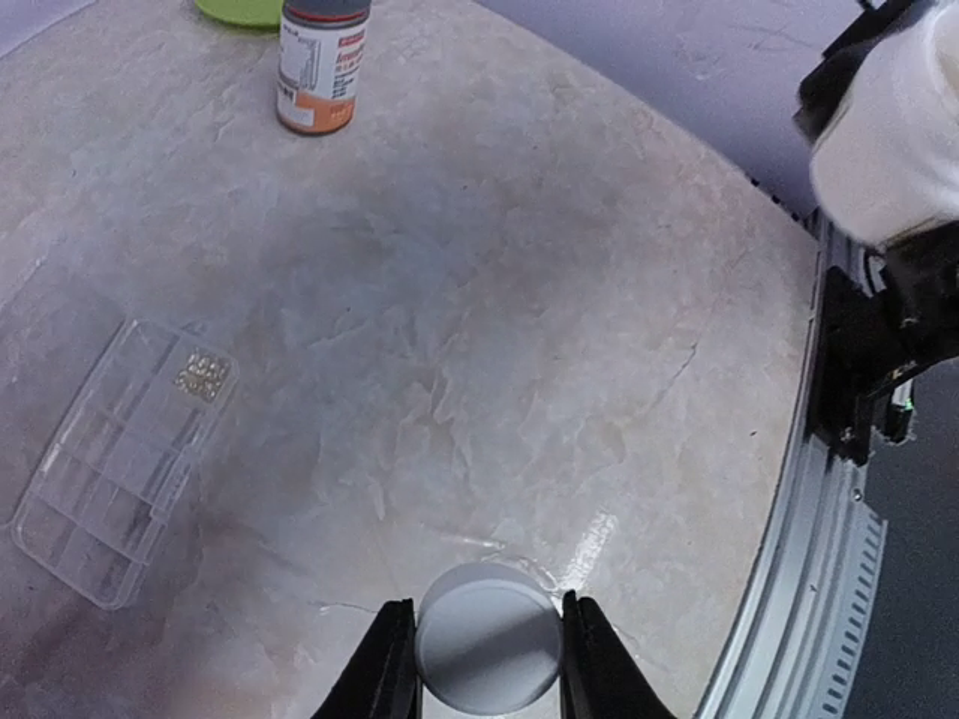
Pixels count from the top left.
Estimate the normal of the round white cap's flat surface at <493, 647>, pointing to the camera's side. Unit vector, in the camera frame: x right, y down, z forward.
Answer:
x=-0.03, y=-0.20, z=-0.98
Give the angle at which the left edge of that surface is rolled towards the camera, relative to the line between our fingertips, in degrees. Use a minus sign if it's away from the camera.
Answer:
-1
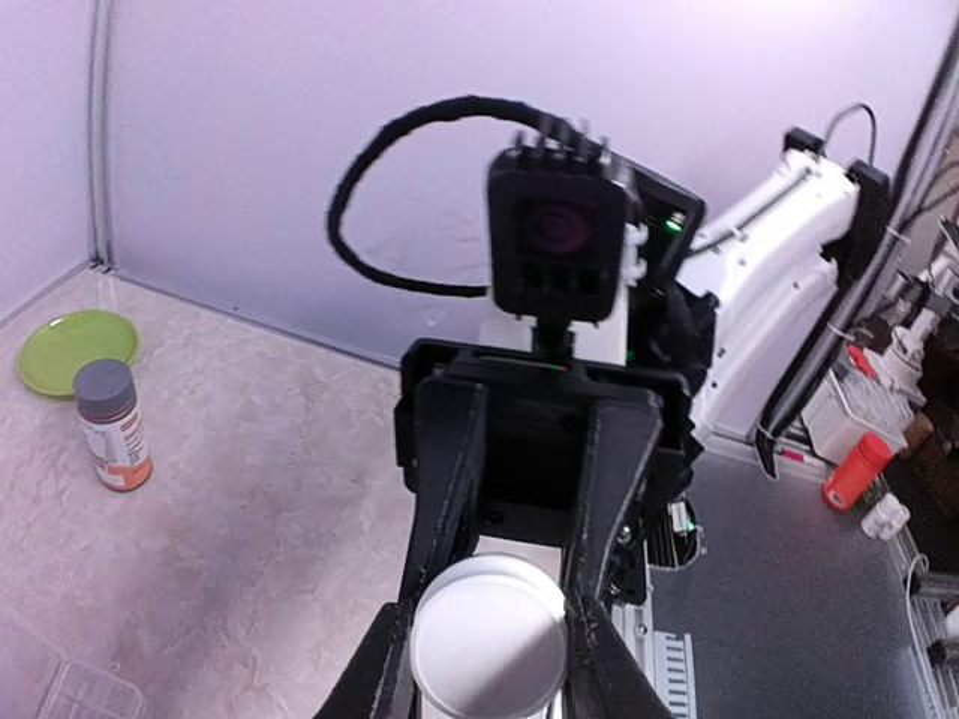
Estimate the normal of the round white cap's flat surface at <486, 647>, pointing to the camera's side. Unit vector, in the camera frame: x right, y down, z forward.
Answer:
x=0.06, y=-0.32, z=-0.95
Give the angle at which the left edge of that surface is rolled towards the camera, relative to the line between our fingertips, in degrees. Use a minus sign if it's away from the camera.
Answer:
4
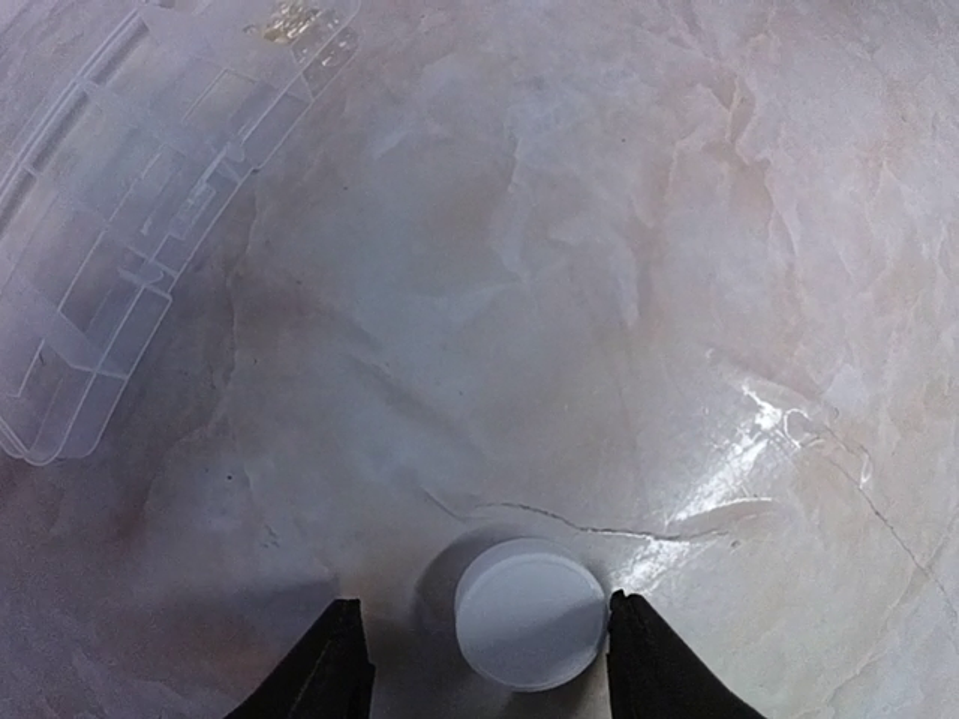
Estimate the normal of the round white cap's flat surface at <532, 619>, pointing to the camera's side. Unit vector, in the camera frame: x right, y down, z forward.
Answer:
x=0.08, y=-0.21, z=-0.97
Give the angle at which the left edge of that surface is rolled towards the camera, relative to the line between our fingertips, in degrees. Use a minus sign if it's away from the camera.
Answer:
5
